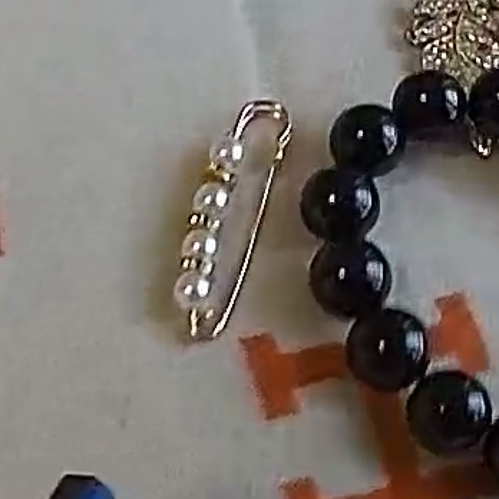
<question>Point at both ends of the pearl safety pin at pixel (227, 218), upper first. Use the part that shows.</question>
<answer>(267, 98) and (189, 339)</answer>
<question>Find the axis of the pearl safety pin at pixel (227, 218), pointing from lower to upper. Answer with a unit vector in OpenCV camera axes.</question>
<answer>(0.26, -0.86, 0.44)</answer>
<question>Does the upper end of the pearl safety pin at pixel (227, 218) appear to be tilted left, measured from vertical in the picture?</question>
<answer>No</answer>
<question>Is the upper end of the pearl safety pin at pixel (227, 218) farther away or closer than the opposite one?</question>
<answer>Farther away</answer>
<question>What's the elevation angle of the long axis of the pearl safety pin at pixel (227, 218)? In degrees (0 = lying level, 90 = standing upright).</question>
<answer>0°</answer>
